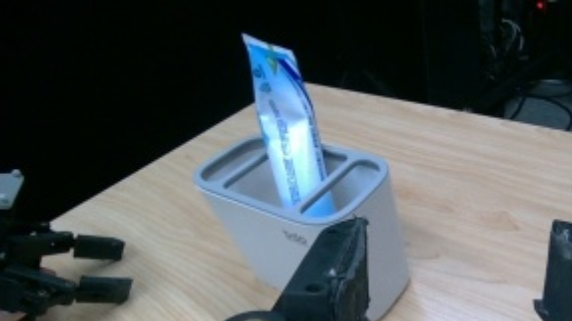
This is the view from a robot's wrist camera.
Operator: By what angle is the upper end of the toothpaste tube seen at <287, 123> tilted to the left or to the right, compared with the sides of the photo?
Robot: 13 degrees to the left
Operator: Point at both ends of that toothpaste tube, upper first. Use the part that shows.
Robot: <266, 32> and <306, 204>
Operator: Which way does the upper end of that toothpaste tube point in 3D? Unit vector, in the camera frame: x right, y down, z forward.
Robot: x=-0.20, y=-0.98, z=0.05
